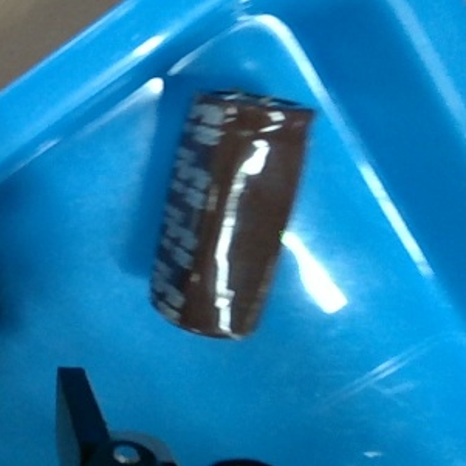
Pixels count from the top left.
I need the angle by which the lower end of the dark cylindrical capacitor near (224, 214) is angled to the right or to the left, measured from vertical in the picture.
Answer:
Left by 12°.
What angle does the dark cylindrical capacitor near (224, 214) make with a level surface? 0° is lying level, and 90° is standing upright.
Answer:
1°.
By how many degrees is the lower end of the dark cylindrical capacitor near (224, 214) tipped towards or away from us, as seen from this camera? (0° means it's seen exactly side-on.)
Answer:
Away by 17°.
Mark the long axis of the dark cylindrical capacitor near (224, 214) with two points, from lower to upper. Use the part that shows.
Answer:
(198, 332) and (251, 94)
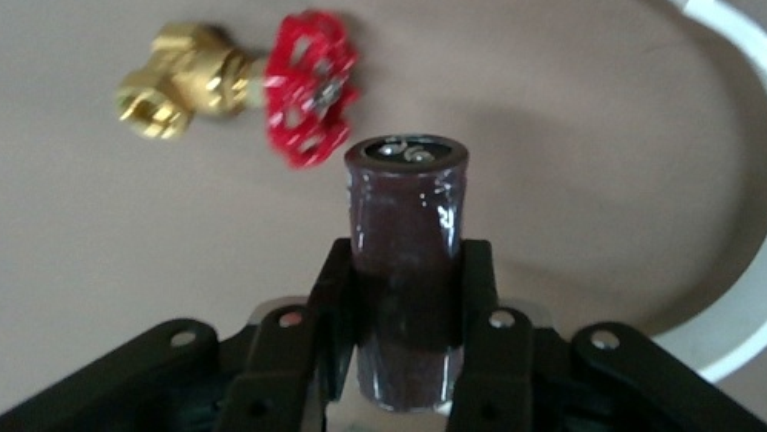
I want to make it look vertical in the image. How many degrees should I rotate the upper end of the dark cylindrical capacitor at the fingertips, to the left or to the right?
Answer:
Turn it left by 1°.
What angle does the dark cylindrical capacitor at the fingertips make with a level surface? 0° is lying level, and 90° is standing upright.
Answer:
6°.
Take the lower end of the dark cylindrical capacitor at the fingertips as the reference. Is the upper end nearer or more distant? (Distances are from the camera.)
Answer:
Nearer.
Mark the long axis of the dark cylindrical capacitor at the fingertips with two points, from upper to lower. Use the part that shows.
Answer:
(410, 134) and (407, 410)
